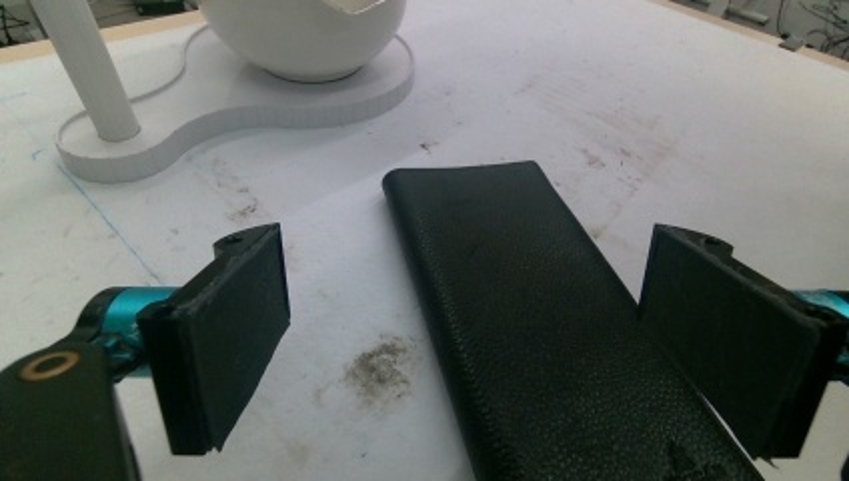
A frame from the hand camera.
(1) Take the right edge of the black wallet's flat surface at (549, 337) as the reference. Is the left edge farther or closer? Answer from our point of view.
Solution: closer
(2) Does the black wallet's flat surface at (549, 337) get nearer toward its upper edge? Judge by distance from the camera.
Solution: no
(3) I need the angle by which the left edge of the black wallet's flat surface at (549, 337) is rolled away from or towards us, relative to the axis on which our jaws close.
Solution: 6 deg towards us
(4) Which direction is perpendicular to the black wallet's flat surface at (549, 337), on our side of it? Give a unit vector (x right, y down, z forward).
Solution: (0.10, -0.68, -0.72)
